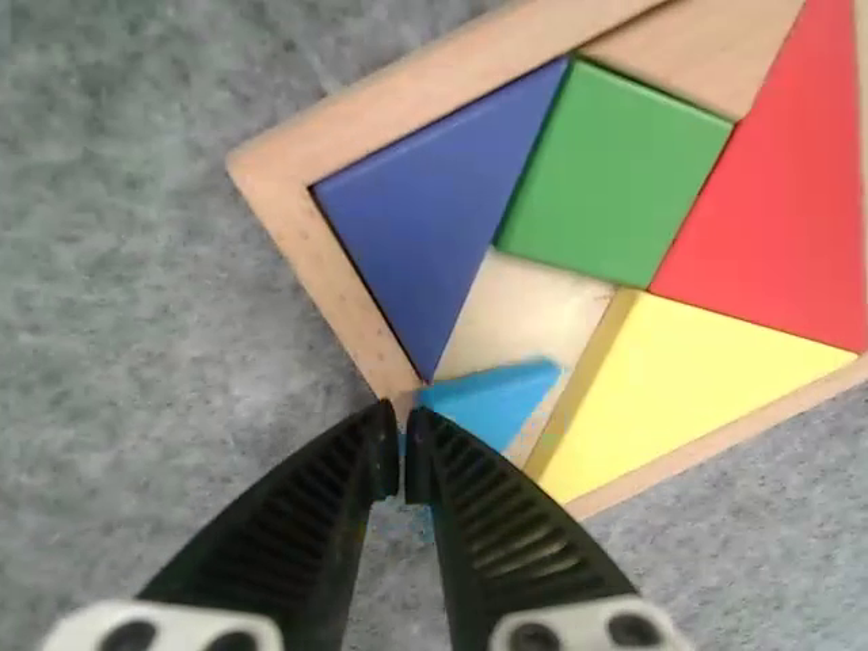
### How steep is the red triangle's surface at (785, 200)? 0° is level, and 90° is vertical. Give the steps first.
Normal (right, down, forward): (0.23, 0.45, -0.87)
Up: (0.22, 0.46, -0.86)
Result: 1 degree

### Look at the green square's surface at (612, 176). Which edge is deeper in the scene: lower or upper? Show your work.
Normal (right, down, forward): (0.22, 0.47, -0.86)
Result: the lower edge

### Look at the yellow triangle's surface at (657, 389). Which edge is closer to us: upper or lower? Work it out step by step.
Normal (right, down, forward): (0.22, 0.47, -0.86)
Result: the upper edge

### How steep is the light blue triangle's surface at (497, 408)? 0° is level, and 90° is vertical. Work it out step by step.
Normal (right, down, forward): (0.24, 0.54, -0.81)
Up: (0.22, 0.46, -0.86)
Result: 6 degrees

